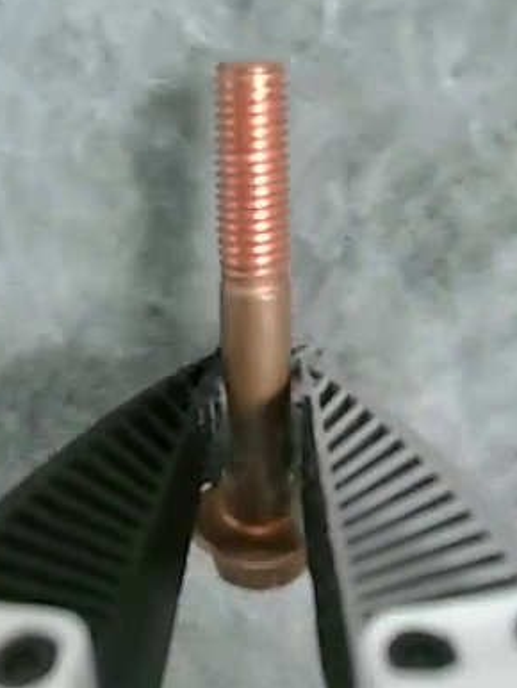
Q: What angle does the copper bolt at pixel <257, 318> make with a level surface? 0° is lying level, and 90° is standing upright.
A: 9 degrees
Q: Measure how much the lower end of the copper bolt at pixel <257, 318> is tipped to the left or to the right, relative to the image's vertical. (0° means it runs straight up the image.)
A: Right by 1 degree
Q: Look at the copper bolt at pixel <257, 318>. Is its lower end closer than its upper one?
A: No
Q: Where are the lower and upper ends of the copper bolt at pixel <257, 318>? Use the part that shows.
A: <262, 587> and <251, 62>
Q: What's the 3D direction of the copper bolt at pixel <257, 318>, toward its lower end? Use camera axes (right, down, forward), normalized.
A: [0.02, 0.92, 0.39]
